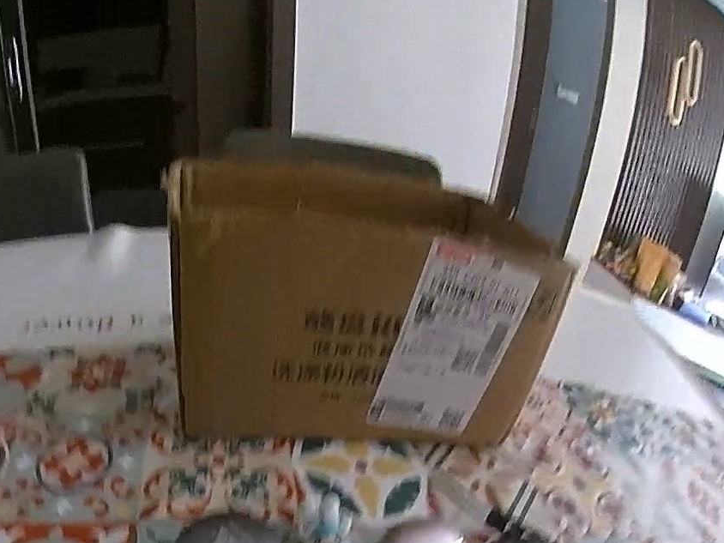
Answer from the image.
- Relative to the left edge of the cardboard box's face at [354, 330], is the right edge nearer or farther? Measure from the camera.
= farther
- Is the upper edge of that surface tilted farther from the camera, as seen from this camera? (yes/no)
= no
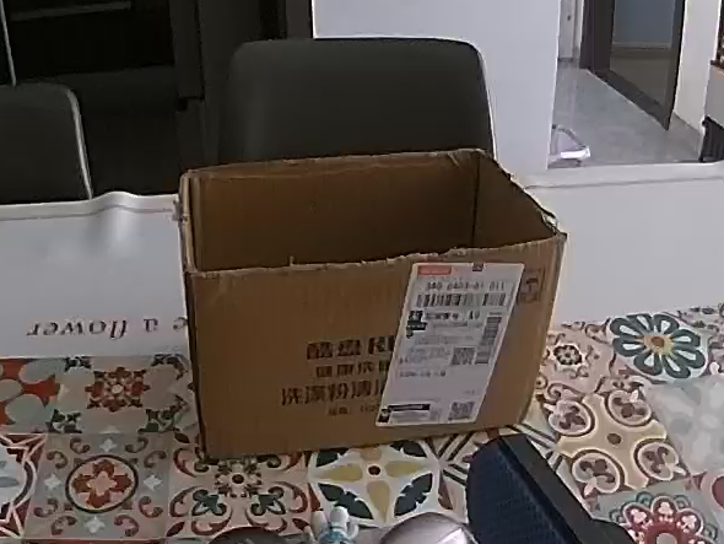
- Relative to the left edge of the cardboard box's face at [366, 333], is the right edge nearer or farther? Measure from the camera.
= farther
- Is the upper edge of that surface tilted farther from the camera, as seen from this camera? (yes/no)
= no
